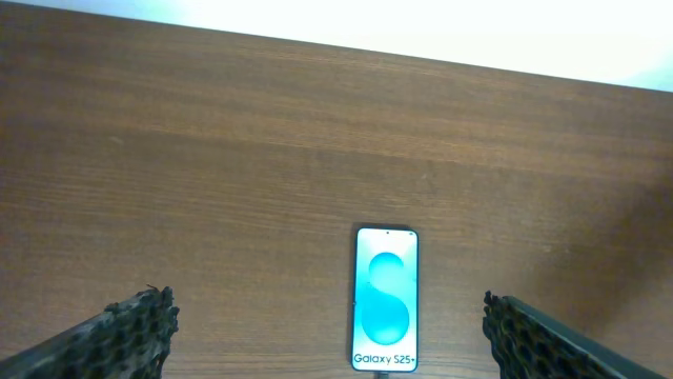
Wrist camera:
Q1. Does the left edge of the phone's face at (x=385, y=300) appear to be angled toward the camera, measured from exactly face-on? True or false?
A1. True.

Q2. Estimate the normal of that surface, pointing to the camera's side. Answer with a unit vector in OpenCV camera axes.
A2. [0.07, -0.21, -0.97]

